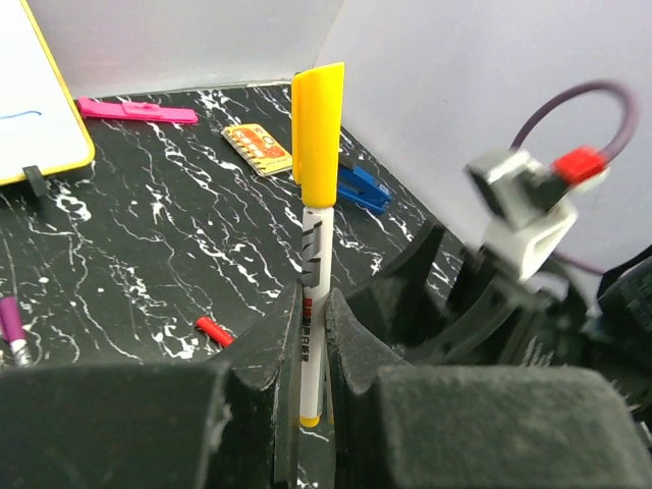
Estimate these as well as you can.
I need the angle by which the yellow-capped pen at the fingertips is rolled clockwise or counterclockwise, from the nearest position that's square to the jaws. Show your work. Ends: upper x=321, y=63; lower x=311, y=426
Axis, lower to upper (right, down, forward): (0.04, -0.91, -0.42)
Fingers: (0.00, -0.76, 0.65)
Result: CW by 2 degrees.
